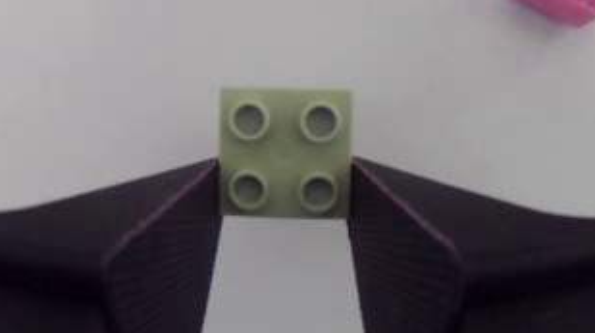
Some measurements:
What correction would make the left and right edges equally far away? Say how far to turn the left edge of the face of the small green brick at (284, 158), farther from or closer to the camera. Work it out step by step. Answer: Normal (right, down, forward): x=-0.02, y=0.09, z=-1.00
Result: Turn it 3 deg closer to the camera.
